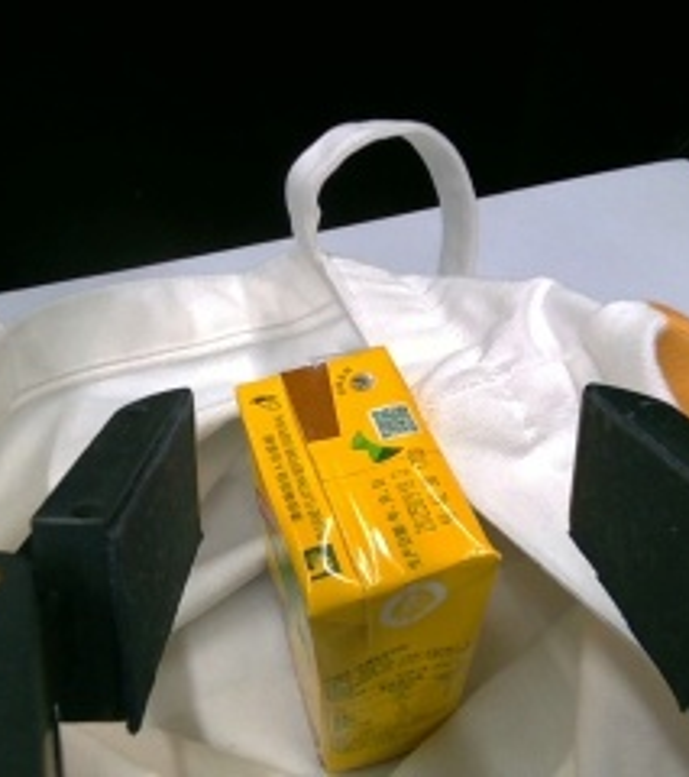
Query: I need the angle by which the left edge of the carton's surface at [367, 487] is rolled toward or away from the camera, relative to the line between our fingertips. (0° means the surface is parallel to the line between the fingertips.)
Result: 4 degrees away from the camera
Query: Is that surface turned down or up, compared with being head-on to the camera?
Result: up
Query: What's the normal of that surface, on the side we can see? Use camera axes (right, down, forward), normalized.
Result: [-0.04, -0.68, -0.73]
